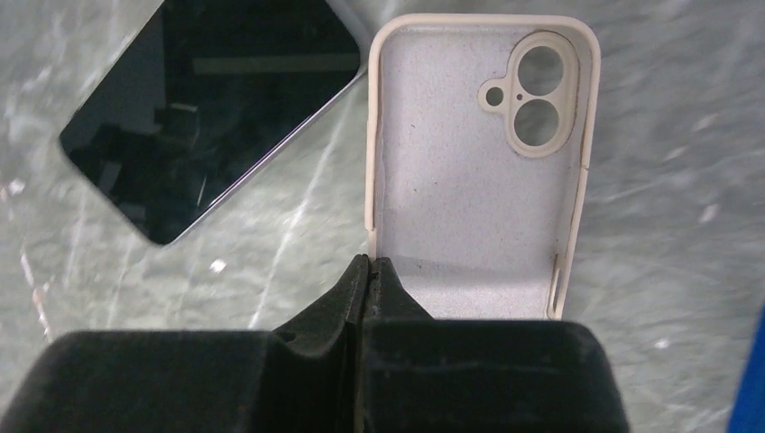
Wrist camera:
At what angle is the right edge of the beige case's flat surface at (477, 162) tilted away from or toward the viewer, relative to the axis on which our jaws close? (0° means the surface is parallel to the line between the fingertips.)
Away from the viewer by 1 degree.
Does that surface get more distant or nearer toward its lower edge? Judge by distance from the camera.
More distant.
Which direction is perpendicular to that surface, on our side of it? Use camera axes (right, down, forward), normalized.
x=0.00, y=0.31, z=-0.95
